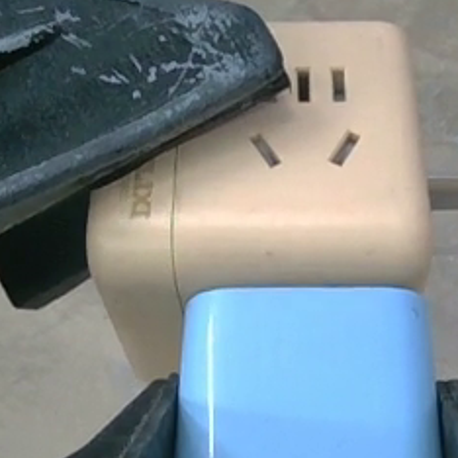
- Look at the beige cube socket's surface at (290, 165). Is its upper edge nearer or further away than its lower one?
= Further away
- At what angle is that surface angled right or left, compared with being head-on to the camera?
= Left by 1°
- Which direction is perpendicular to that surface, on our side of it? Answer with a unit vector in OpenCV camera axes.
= x=-0.07, y=-0.57, z=-0.82
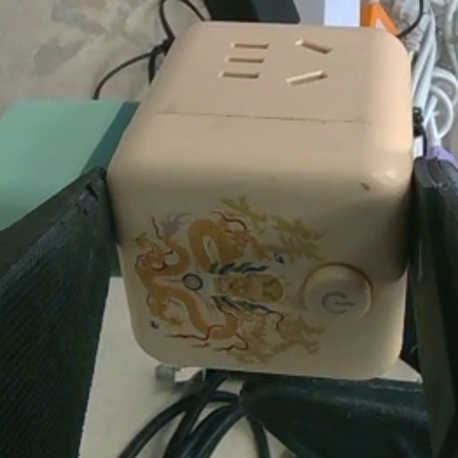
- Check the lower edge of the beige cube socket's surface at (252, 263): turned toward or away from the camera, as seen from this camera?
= Away from the camera
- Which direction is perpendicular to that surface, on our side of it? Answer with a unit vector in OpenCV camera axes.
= x=-0.17, y=0.63, z=-0.75
